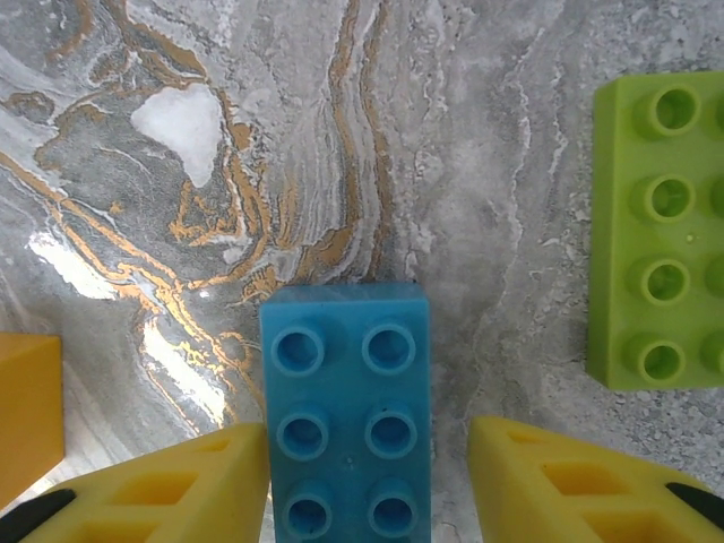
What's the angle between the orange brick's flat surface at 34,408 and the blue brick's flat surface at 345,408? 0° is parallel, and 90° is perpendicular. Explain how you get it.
Normal (right, down, forward): (1.00, 0.07, -0.07)
Other normal: (-0.01, 0.12, -0.99)
Result: 86 degrees.
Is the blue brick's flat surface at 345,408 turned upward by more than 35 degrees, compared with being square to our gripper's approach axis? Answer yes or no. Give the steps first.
Normal (right, down, forward): (-0.01, 0.12, -0.99)
Fingers: (0.00, -0.43, 0.91)
Result: No.
